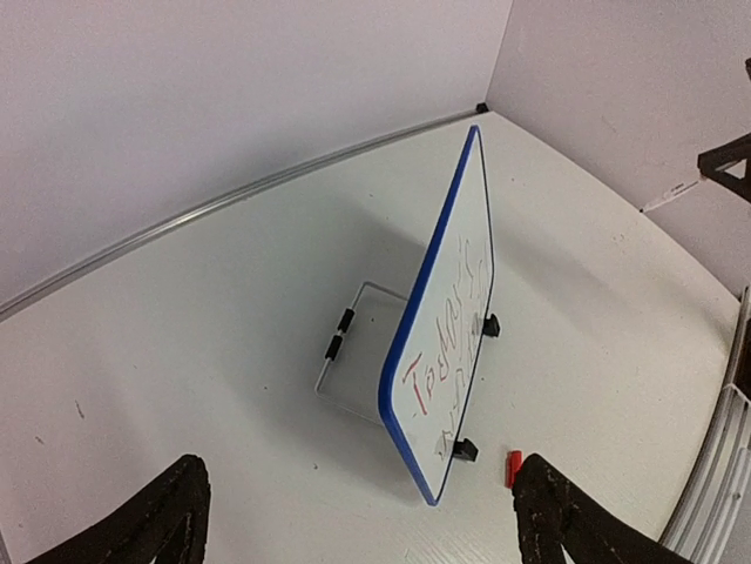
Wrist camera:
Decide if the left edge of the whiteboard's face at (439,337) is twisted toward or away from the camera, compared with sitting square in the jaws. Toward
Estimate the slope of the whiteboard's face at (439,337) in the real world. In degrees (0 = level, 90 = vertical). 68°
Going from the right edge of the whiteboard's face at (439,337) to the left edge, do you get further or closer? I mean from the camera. Closer
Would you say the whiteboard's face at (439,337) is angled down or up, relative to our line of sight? Down
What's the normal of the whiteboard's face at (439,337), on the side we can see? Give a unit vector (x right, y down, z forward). (0.91, 0.07, -0.40)
